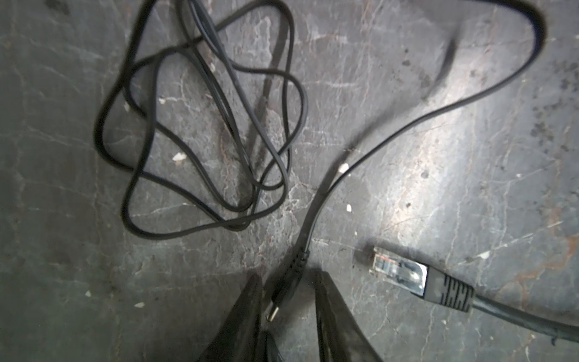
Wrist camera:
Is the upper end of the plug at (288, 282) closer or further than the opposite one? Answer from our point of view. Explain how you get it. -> Ends: upper (306, 249); lower (267, 320)
Axis, lower to upper (right, down, forward): (0.47, -0.87, -0.17)
Result: closer
